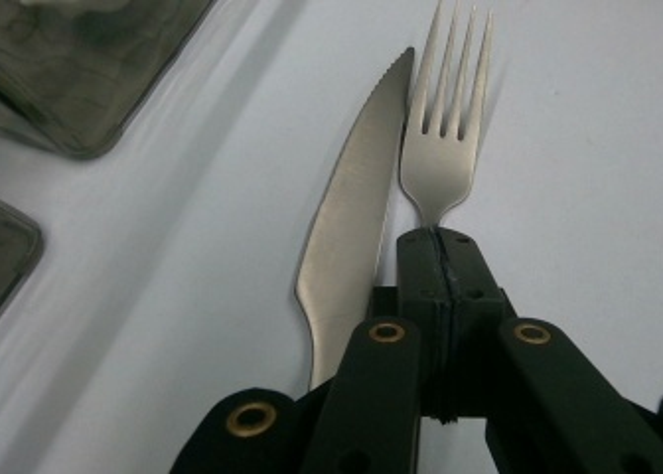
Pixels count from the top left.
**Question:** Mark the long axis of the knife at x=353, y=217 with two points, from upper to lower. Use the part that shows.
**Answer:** x=398, y=44 and x=310, y=387

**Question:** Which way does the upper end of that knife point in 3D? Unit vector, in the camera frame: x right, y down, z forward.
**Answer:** x=0.24, y=-0.89, z=0.38

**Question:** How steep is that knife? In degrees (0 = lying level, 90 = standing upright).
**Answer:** 0°

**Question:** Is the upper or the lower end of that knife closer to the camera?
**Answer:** lower

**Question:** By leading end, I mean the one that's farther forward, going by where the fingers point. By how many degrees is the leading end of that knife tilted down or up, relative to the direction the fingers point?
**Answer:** up by 47°

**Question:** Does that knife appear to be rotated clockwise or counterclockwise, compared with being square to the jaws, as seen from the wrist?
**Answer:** clockwise

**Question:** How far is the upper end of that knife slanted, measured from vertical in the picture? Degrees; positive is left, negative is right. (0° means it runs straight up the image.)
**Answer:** -14

